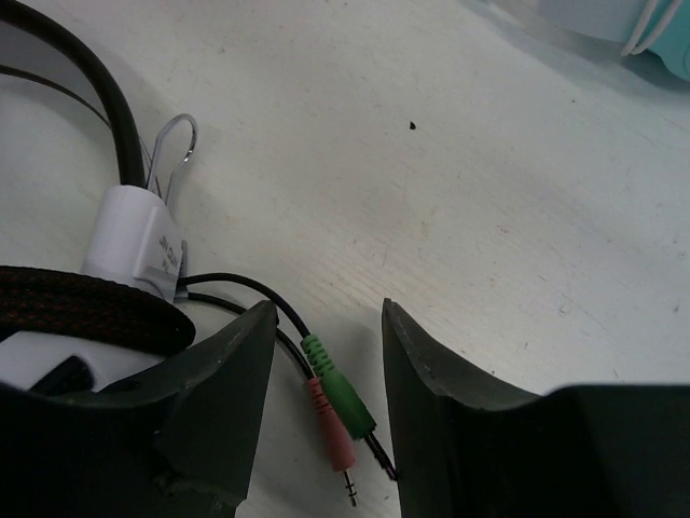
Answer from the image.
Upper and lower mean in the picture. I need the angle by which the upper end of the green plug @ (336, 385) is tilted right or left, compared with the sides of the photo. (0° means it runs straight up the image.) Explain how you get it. Ends: upper (305, 337); lower (368, 436)
Result: 32° left
